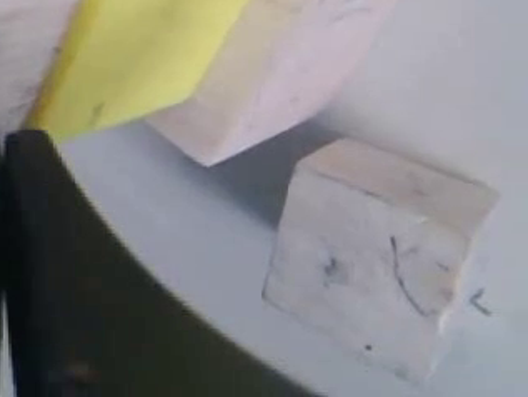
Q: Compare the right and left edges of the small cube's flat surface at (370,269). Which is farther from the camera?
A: the left edge
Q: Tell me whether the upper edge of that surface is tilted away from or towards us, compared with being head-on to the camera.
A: towards us
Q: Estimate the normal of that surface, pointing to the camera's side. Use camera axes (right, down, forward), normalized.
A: [-0.43, 0.27, -0.86]
